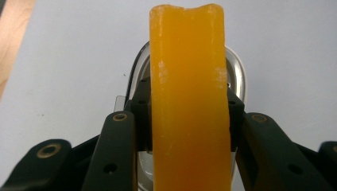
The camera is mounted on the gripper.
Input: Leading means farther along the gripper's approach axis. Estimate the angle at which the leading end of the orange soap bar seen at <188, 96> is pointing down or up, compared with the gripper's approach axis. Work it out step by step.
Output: Ends: upper <185, 2>; lower <191, 190>
Axis, lower to upper (right, down, forward): (-0.02, -1.00, 0.08)
Fingers: (0.00, -0.30, 0.95)
Result: 68° up
